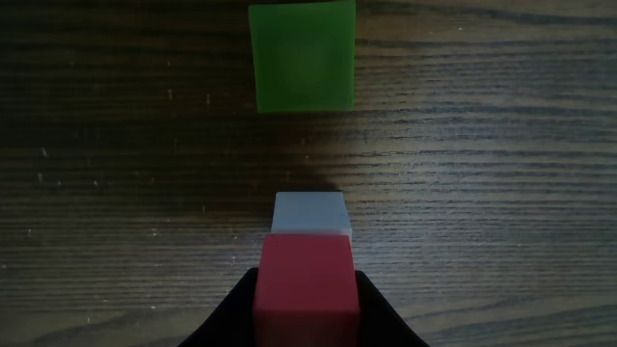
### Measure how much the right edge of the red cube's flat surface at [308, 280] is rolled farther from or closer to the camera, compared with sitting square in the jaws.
Farther from the camera by 1 degree.

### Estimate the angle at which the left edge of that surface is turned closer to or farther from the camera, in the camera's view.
Closer to the camera by 1 degree.

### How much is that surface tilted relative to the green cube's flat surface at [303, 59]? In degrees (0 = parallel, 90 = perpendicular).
79 degrees.

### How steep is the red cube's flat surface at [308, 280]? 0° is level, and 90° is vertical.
80 degrees.

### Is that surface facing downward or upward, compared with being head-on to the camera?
Upward.

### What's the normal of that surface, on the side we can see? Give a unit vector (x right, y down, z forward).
x=0.00, y=-0.84, z=-0.55

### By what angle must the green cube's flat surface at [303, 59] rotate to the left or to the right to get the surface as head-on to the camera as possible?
0 degrees.

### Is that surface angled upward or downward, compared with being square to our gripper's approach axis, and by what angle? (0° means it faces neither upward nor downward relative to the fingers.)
Upward by 5 degrees.

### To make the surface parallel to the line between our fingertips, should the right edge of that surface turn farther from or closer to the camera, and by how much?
Turn it closer to the camera by 4 degrees.

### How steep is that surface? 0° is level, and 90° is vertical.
1 degree.

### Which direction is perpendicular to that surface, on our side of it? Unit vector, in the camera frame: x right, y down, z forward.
x=0.02, y=0.37, z=-0.93

